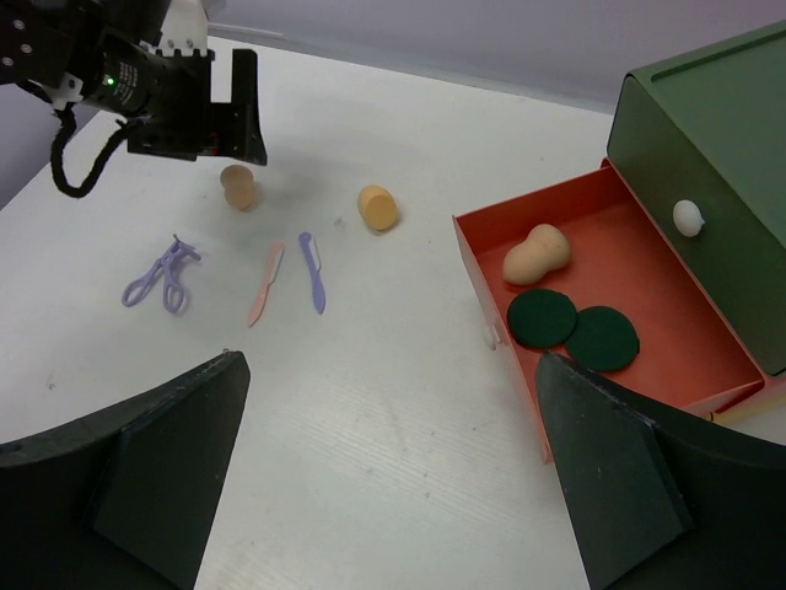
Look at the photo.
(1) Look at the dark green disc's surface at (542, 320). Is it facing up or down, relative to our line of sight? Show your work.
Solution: Normal (right, down, forward): x=-0.28, y=-0.44, z=-0.86
Result: up
